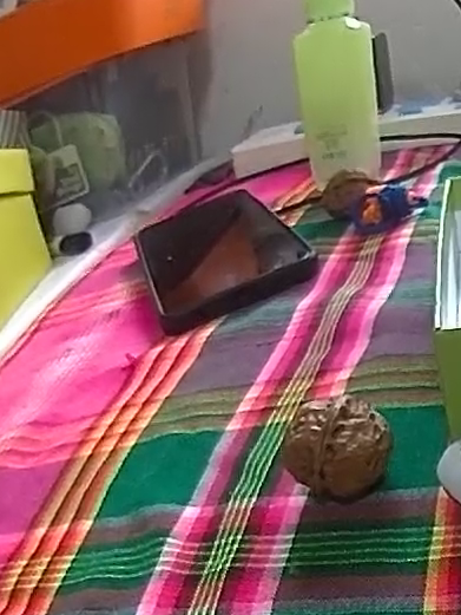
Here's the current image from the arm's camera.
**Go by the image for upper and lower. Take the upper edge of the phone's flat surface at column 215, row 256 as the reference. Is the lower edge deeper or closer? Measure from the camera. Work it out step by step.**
Normal (right, down, forward): [-0.32, -0.86, -0.40]
Result: Closer

